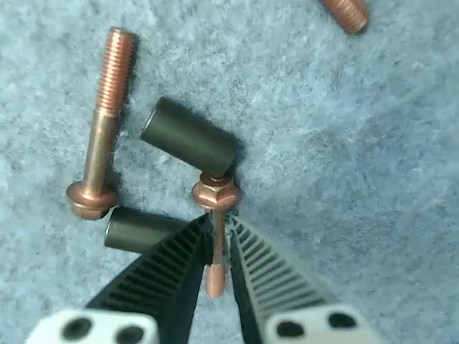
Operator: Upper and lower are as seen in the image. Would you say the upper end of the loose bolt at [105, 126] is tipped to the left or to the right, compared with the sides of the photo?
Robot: Right.
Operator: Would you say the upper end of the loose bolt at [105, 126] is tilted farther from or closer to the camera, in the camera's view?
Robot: Closer.
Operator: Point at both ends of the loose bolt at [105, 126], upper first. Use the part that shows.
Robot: [124, 29] and [86, 219]
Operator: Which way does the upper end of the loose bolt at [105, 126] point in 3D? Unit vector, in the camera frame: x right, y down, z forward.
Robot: (0.32, -0.87, -0.36)
